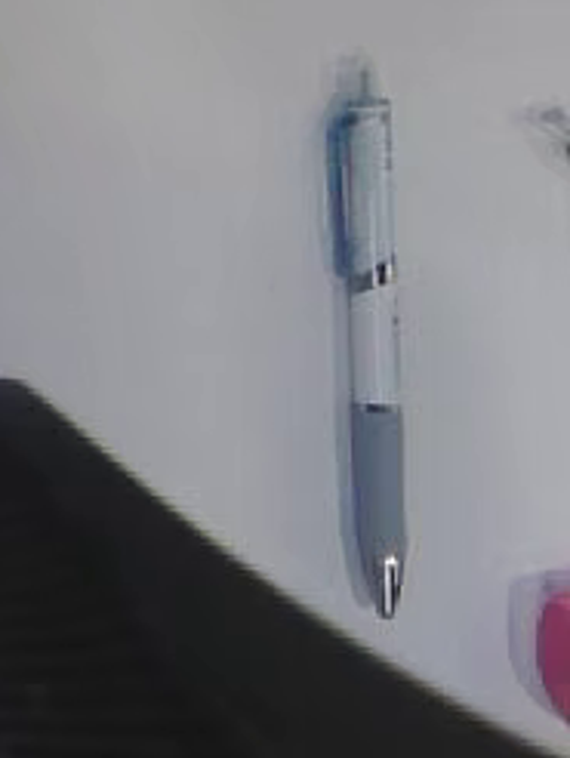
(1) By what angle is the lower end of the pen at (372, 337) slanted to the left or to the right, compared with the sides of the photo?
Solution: Right by 3°
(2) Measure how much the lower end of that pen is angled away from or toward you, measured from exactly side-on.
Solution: Away by 1°
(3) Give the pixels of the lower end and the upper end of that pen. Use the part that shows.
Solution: (385, 617) and (361, 72)
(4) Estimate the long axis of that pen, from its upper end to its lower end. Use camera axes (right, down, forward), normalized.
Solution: (-0.01, 1.00, 0.04)
